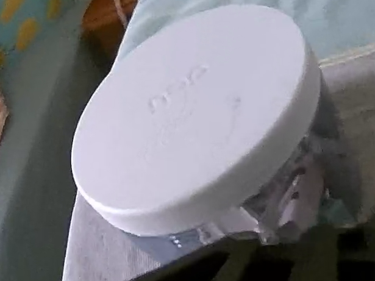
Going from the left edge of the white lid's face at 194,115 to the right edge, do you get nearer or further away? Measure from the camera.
nearer
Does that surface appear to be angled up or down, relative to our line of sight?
up
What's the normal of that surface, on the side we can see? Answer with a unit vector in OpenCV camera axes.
[-0.48, -0.62, -0.61]
